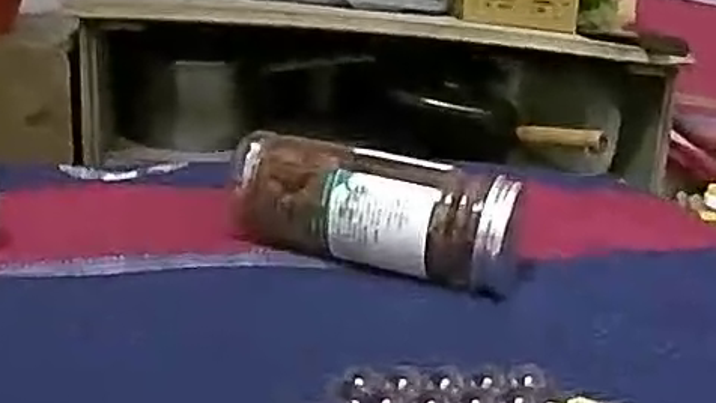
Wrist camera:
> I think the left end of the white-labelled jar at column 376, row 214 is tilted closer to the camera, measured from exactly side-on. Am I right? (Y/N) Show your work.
Ends: left column 230, row 186; right column 521, row 243
Axis, right to left (right, down, forward): x=-0.91, y=-0.17, z=0.37
Result: N
